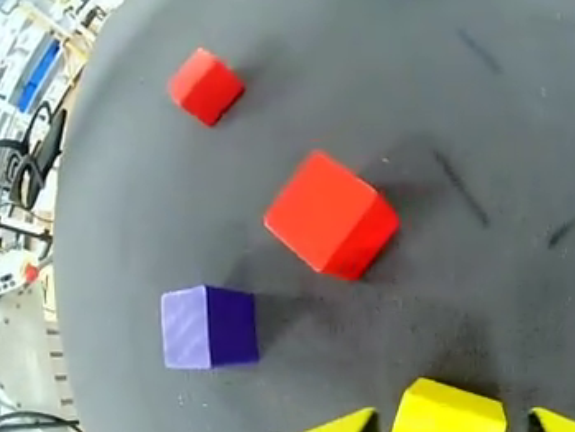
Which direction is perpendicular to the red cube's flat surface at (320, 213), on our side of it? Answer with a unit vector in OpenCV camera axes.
x=-0.51, y=-0.27, z=-0.82
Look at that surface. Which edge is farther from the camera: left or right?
The left edge.
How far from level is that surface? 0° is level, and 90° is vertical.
2 deg.
